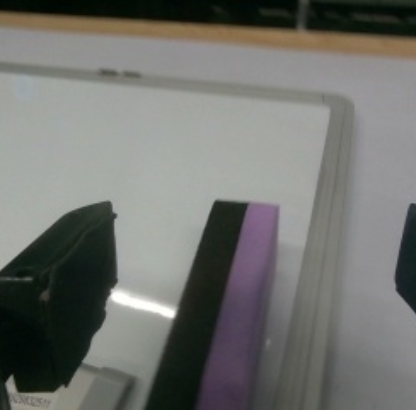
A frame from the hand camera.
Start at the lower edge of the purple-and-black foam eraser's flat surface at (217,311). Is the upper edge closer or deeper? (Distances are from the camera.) deeper
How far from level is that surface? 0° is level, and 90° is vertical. 1°
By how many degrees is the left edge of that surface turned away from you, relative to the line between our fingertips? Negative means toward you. 4
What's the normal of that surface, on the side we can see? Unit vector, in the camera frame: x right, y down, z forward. (-0.09, -0.70, -0.71)
